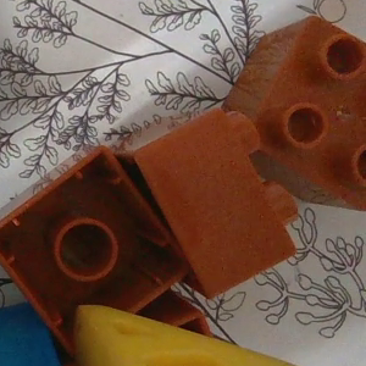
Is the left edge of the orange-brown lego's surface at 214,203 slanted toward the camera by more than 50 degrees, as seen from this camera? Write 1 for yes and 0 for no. 0
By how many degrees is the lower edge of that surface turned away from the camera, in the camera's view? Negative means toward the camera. 6
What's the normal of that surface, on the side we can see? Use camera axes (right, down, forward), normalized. (0.38, 0.06, -0.92)
